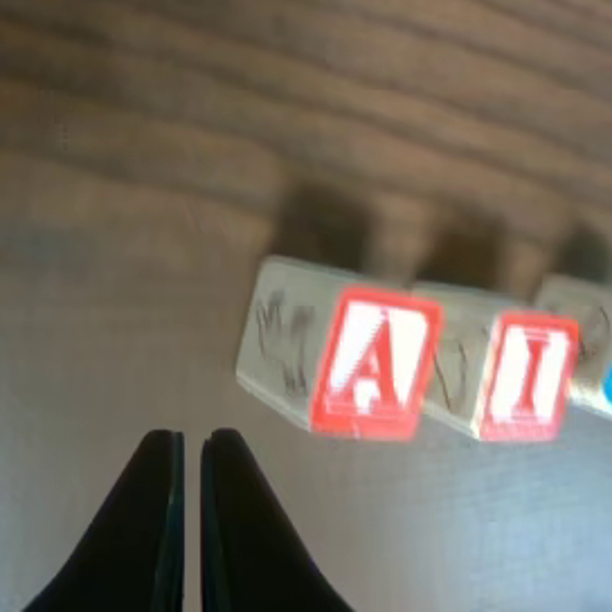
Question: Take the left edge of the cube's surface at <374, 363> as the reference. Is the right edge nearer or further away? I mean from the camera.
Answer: further away

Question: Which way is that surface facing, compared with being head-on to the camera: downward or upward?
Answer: down

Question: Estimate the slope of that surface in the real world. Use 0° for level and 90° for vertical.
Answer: 4°

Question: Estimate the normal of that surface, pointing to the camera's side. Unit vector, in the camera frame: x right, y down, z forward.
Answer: (0.52, 0.24, -0.82)

